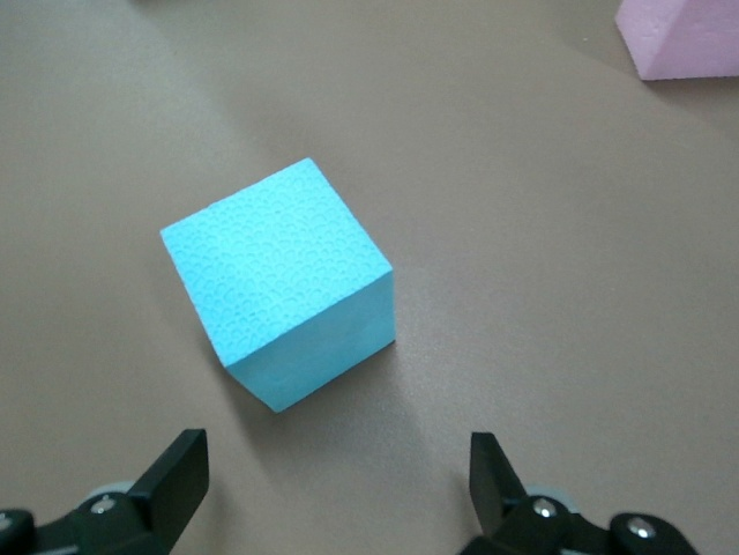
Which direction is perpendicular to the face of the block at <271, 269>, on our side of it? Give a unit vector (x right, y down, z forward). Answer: [-0.04, -0.47, -0.88]
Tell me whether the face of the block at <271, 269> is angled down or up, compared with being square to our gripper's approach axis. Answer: Up
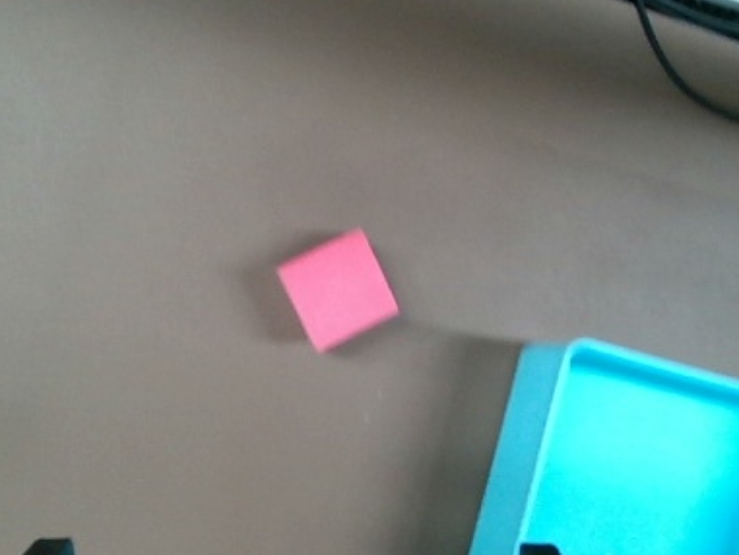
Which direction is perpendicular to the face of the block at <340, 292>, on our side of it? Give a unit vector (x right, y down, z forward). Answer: [0.15, -0.08, -0.99]
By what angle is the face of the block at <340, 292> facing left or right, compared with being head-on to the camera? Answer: 6 degrees right
